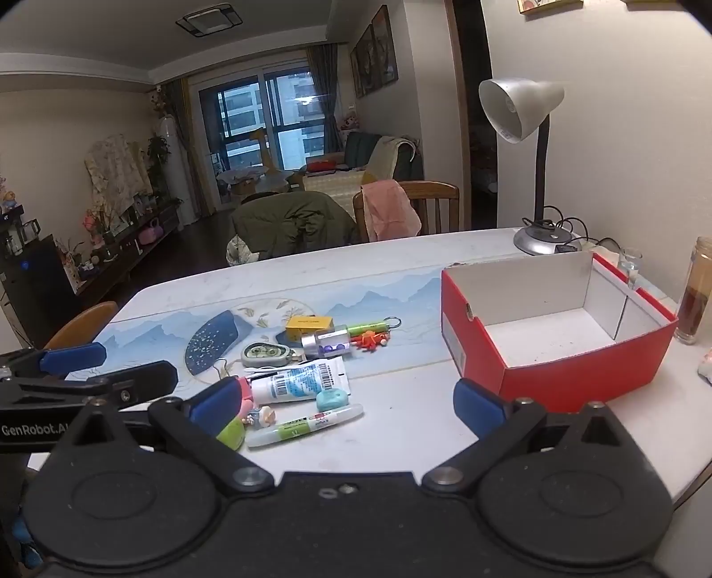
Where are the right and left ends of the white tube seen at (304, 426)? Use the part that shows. (362, 407) and (246, 442)
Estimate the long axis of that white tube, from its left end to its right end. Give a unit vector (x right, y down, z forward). x=0.94, y=-0.25, z=0.24
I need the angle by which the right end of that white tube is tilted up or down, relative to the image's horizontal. up by 16°
